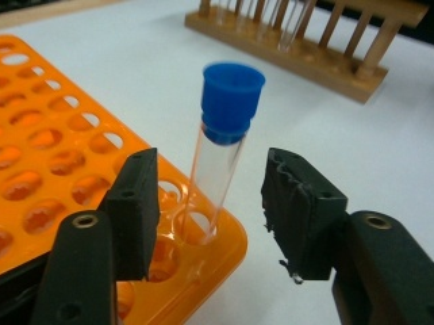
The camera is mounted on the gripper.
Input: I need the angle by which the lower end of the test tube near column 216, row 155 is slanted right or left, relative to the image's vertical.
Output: 14 degrees left.
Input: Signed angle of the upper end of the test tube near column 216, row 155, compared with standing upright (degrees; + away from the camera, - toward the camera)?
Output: 1
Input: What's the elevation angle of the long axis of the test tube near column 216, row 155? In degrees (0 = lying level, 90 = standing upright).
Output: 89 degrees.
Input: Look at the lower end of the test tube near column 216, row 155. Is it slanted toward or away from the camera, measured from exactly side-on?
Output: Away.
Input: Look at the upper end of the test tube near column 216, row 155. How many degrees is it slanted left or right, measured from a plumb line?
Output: 1 degree right.
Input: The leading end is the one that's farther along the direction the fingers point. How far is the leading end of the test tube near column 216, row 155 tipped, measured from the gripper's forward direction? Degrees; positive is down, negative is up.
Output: 62
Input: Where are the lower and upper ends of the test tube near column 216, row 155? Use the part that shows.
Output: column 194, row 244 and column 238, row 64
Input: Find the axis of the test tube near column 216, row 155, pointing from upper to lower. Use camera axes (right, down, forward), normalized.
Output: (-0.17, 0.69, 0.70)
